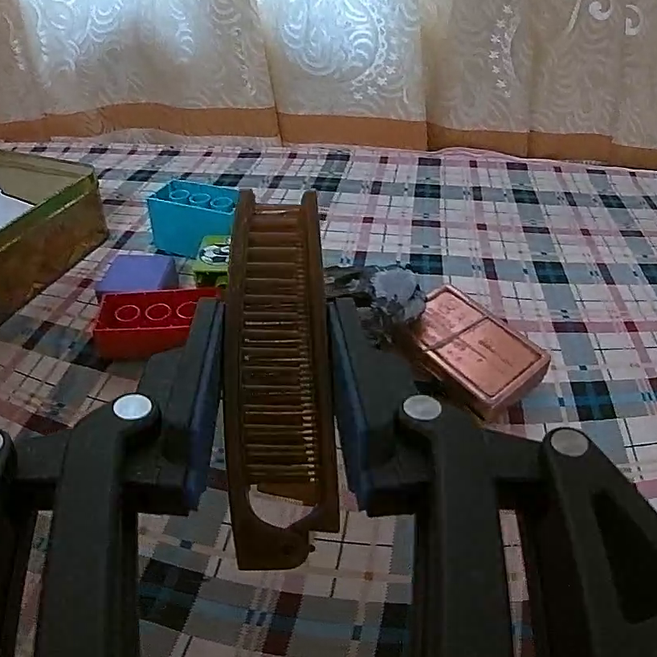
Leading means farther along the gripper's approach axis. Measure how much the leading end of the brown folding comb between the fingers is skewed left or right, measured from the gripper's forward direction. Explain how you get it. Ends: upper [265, 190]; lower [295, 570]
Axis, lower to upper (right, down, forward): x=-0.13, y=-0.89, z=0.43
Fingers: x=-0.11, y=-0.52, z=0.85
Result: left by 4°
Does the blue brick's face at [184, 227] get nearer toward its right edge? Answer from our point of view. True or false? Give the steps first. Normal (right, down, forward): x=-0.31, y=0.60, z=-0.74
Result: true
